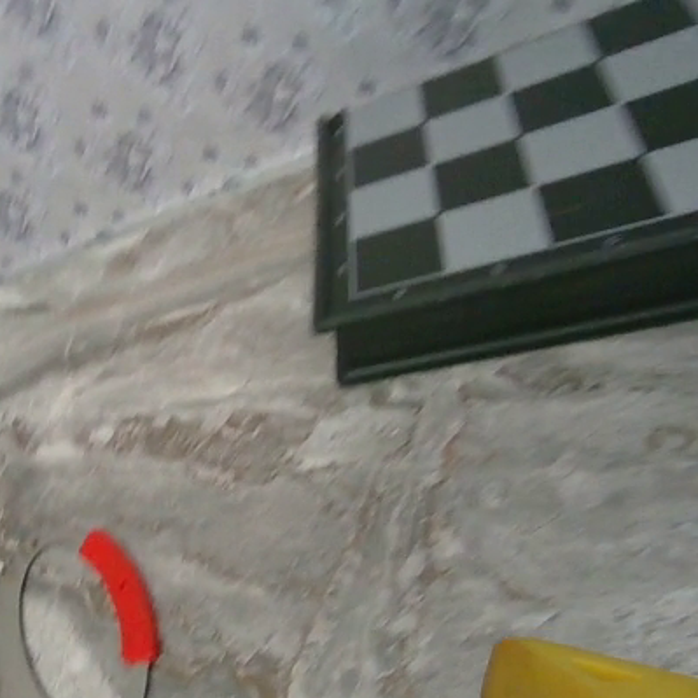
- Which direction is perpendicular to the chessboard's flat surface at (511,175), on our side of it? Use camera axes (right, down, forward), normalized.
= (-0.27, -0.65, -0.71)
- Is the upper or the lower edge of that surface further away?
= upper
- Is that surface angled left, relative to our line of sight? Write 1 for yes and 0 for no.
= 1
